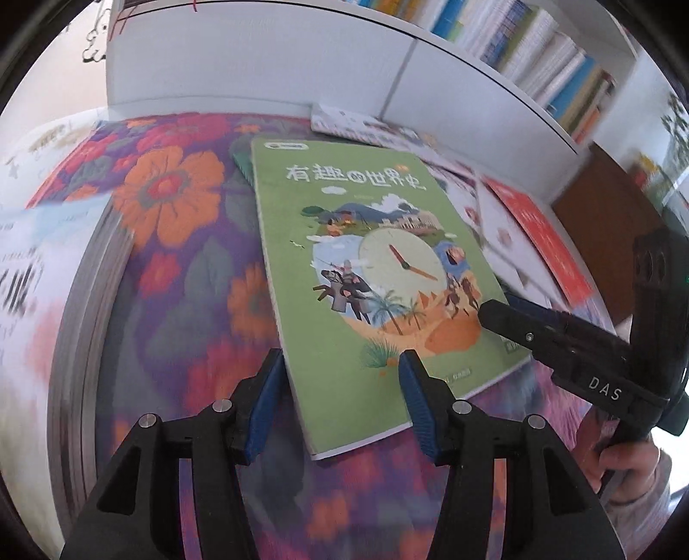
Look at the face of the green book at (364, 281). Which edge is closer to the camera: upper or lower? Lower
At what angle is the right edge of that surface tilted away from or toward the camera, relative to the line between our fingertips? Away by 15 degrees
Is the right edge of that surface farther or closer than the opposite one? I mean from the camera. Farther
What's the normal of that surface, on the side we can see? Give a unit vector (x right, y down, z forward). [0.28, -0.51, -0.81]
